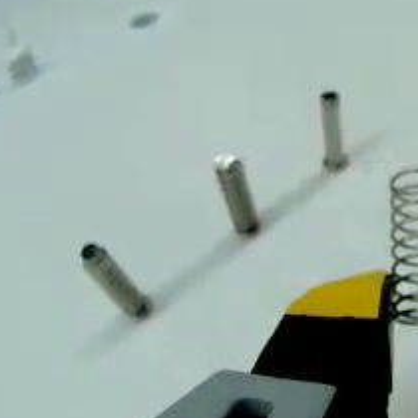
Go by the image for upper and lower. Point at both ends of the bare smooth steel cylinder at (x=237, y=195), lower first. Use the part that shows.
(x=250, y=234) and (x=225, y=155)
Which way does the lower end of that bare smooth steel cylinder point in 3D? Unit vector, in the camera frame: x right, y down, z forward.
[0.25, 0.64, 0.72]
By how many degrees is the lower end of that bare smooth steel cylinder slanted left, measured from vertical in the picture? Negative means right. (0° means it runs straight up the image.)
-18
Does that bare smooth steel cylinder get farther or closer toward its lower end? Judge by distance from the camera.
Farther.
